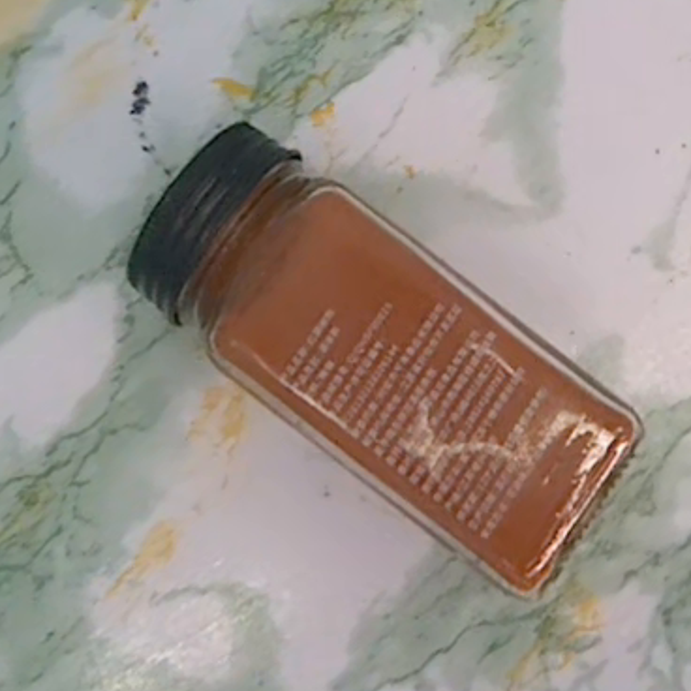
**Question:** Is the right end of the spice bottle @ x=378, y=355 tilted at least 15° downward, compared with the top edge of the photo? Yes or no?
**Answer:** Yes

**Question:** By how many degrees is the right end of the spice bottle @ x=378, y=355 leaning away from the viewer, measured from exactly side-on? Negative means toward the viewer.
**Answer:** -5

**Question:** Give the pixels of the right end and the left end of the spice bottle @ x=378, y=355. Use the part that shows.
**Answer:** x=584, y=527 and x=171, y=182

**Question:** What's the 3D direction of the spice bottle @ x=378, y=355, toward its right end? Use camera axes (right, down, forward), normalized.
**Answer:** (0.78, 0.62, -0.11)

